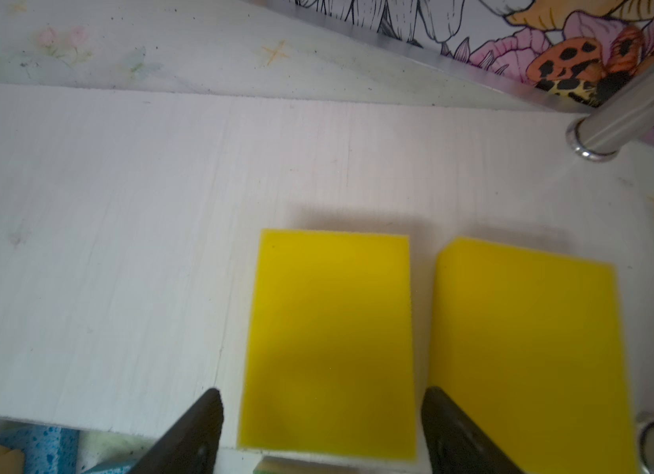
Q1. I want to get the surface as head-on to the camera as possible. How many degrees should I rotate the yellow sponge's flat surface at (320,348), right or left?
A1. Turn it 3 degrees right

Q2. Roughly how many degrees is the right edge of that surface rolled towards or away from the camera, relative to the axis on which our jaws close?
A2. 3 degrees towards

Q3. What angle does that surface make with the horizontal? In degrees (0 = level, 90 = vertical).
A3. 1 degree

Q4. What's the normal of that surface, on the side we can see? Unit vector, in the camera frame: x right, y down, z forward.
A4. (-0.02, -0.33, -0.94)

